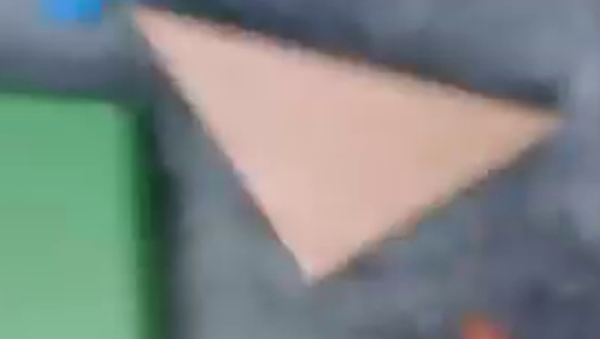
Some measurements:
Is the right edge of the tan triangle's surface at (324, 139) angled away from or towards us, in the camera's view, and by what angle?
9° towards
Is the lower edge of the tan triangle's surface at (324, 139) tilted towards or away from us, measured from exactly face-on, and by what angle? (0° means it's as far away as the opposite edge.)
5° away
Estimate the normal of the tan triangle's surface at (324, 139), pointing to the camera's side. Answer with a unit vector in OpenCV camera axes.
[-0.18, 0.12, -0.98]
